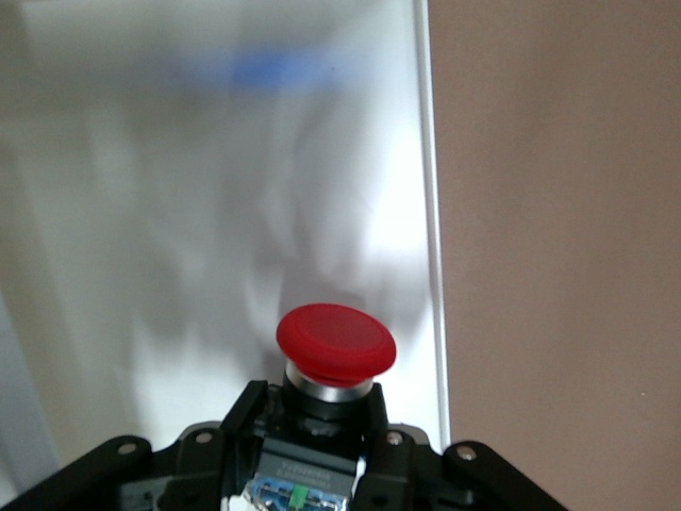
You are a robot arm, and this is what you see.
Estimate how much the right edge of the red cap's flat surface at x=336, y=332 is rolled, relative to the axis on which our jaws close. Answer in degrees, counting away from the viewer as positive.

12

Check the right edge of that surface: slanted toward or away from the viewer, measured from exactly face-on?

away from the viewer

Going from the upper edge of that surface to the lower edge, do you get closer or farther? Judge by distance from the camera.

closer

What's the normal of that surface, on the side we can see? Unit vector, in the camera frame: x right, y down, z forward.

x=0.20, y=-0.88, z=-0.43

